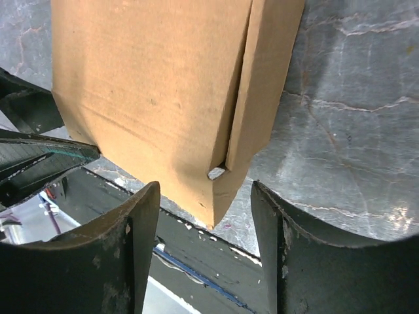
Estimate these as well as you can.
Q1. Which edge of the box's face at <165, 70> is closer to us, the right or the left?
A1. right

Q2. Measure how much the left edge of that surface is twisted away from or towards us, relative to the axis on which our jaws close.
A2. away by 44°

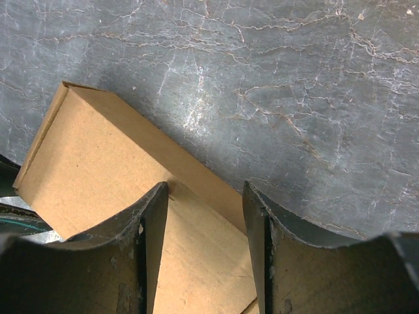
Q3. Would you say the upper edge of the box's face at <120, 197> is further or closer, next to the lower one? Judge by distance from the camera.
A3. closer

